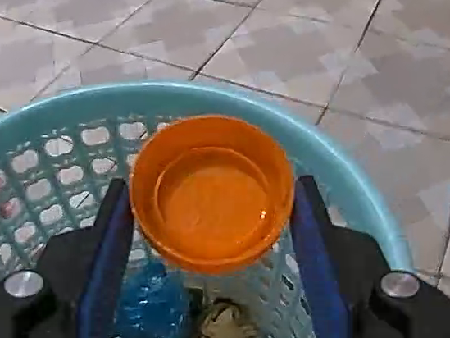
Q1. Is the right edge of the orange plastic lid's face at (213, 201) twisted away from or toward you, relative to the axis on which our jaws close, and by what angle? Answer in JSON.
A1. {"direction": "toward", "degrees": 3}

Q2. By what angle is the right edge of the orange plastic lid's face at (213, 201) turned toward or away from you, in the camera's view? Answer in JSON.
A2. {"direction": "toward", "degrees": 3}

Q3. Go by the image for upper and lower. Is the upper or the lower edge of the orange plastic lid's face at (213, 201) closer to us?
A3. lower

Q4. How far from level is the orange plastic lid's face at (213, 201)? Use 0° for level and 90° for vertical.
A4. 18 degrees

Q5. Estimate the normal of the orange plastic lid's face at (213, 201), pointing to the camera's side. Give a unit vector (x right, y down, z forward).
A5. (-0.03, -0.40, -0.92)

